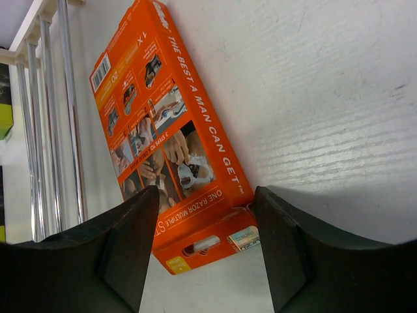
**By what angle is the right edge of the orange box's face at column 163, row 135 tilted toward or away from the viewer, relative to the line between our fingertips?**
toward by 39°

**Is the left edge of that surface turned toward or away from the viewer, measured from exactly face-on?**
away

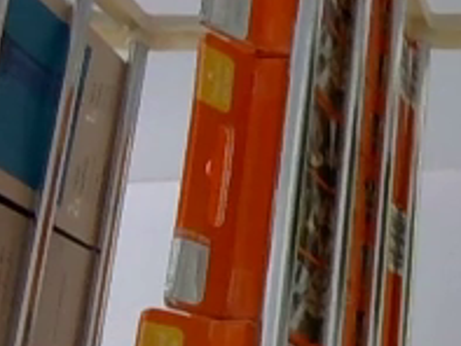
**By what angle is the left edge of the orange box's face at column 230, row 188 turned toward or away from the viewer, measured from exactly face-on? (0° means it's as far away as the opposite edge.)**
toward by 9°

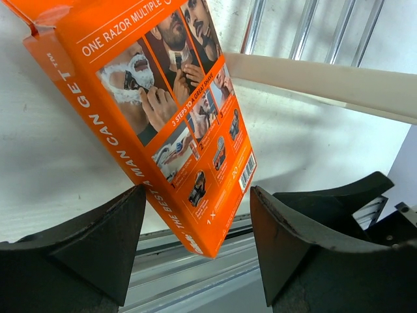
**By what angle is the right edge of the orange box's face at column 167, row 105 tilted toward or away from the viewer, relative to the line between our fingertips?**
away by 56°

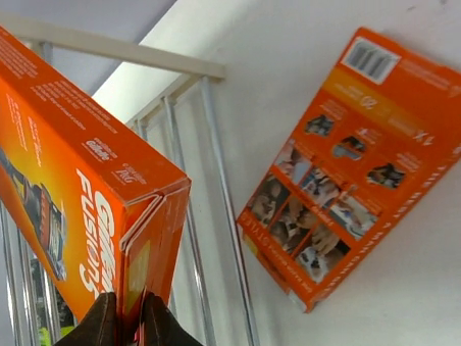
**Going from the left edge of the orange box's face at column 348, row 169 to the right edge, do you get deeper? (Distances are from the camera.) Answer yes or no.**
no

